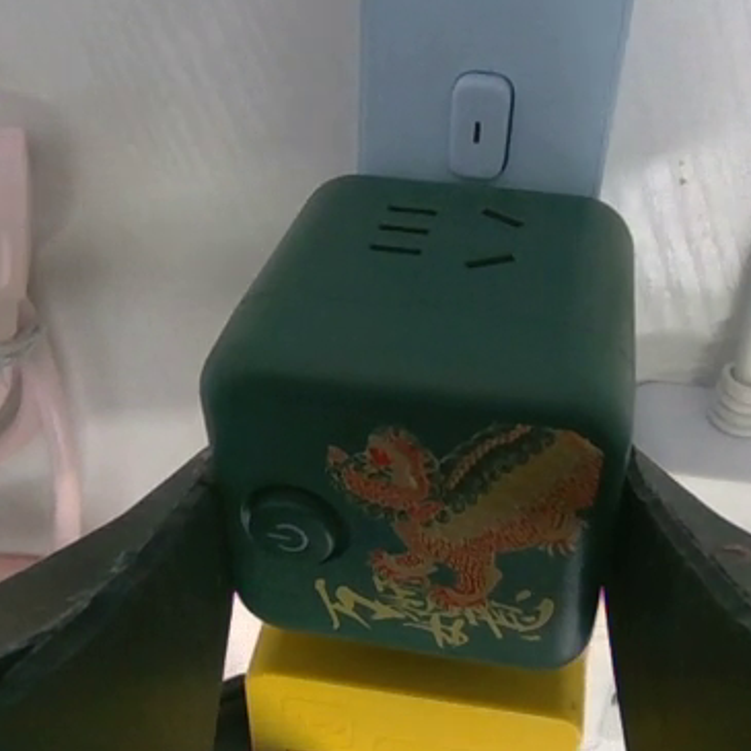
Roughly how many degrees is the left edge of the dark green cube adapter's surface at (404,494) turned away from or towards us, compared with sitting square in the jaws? 10° away from us
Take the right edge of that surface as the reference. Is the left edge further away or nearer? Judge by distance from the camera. further away
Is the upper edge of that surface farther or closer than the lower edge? closer
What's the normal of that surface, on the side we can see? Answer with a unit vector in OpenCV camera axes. (-0.22, 0.55, -0.80)
